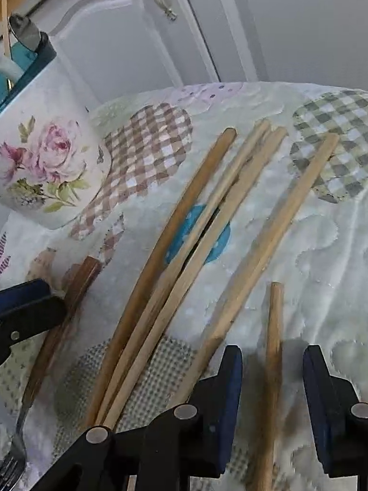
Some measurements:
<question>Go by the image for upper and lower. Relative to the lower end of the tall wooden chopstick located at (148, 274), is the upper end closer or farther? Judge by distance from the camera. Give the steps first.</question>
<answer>Ends: upper (233, 128); lower (86, 430)
Axis, lower to upper (right, down, forward): x=0.43, y=-0.85, z=0.31
Result: farther</answer>
